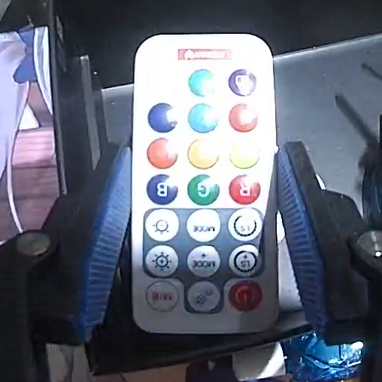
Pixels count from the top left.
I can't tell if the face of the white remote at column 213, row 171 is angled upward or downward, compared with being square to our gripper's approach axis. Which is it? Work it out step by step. Normal (right, down, forward): (-0.03, -0.08, -1.00)
Fingers: (0.02, -0.57, 0.82)
Result: up
